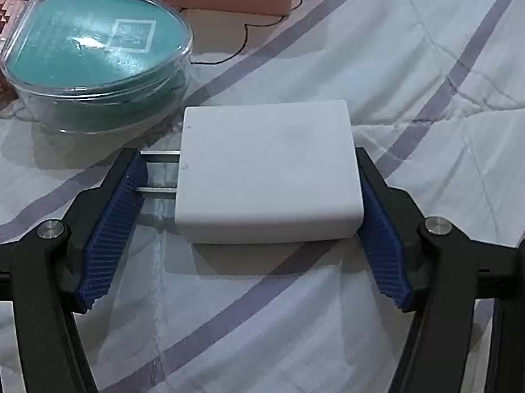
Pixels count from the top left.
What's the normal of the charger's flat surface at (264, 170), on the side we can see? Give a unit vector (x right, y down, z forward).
[-0.02, -0.38, -0.93]
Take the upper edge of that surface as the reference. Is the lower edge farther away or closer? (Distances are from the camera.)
closer
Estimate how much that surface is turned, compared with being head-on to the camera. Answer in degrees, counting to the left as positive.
1
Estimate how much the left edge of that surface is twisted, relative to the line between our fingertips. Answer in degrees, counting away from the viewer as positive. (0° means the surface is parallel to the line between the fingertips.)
5
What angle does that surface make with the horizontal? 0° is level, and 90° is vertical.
1°
